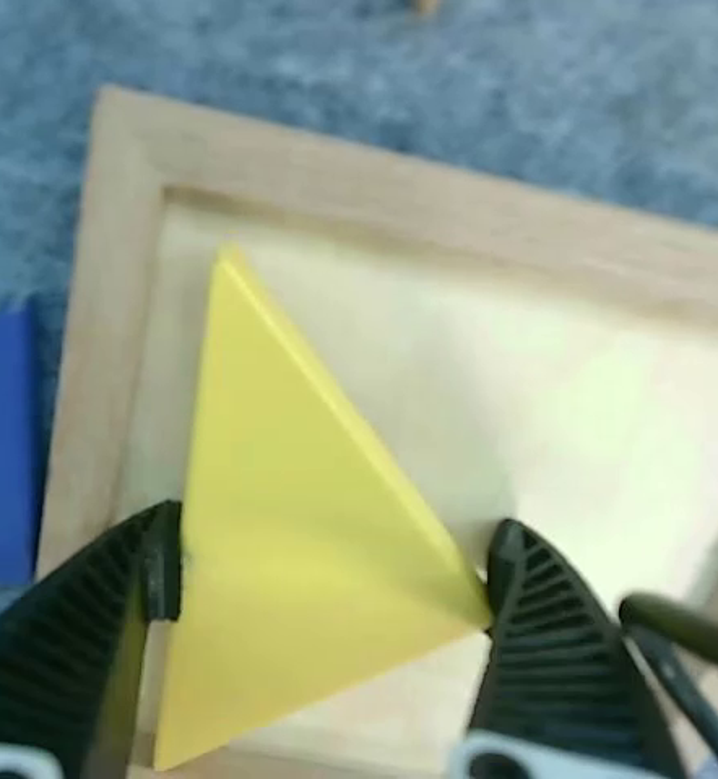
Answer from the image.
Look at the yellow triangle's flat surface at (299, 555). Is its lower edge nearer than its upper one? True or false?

false

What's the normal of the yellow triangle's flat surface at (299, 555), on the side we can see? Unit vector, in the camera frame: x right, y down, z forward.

[-0.02, 0.37, -0.93]

